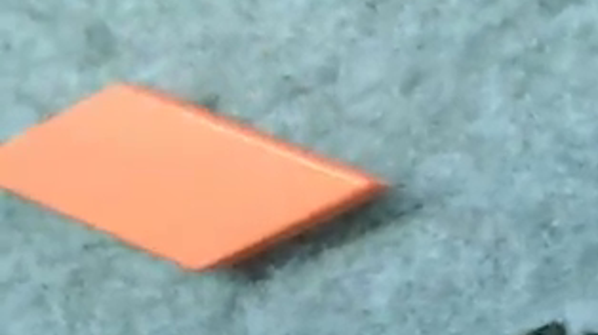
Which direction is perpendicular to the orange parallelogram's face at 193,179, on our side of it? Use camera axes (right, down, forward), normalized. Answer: [-0.49, -0.02, -0.87]
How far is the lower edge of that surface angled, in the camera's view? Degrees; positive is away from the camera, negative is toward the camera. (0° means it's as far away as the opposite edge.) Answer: 0
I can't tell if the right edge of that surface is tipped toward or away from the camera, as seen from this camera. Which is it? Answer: Toward.
